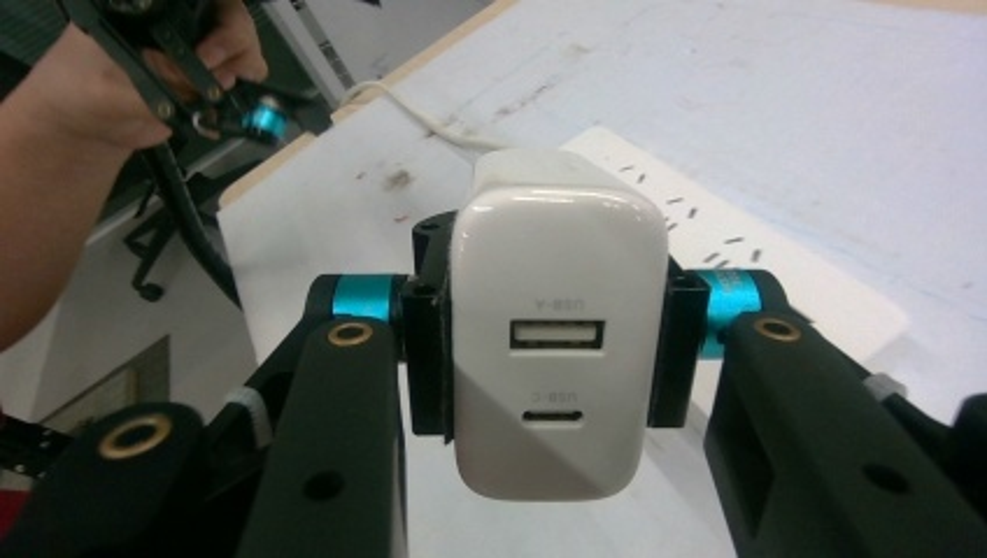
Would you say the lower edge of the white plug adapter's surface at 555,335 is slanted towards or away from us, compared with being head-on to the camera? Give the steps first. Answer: Normal (right, down, forward): (-0.02, 0.30, -0.95)
Result: away
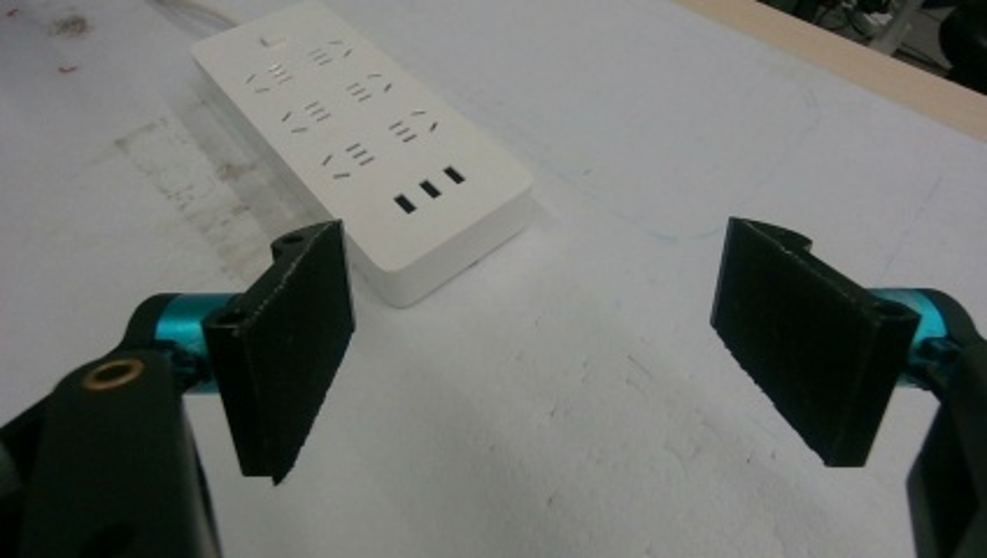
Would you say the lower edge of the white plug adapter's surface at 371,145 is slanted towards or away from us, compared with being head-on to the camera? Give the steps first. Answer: Normal (right, down, forward): (0.00, -0.55, -0.84)
Result: towards
